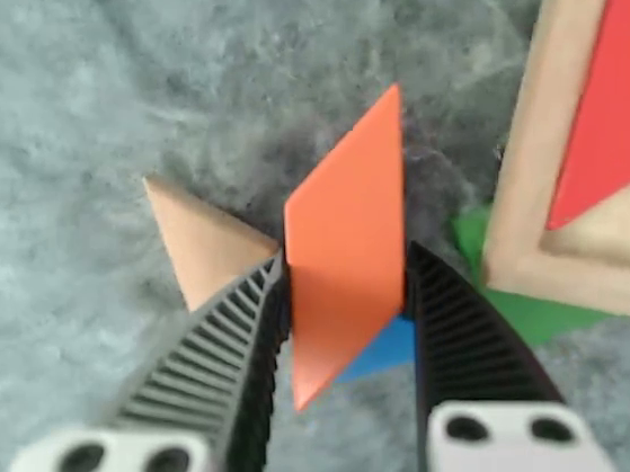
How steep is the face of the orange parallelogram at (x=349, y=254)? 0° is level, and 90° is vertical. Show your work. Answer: Normal (right, down, forward): (-0.16, 0.22, -0.96)
Up: (-0.08, 0.27, -0.96)
Result: 5 degrees
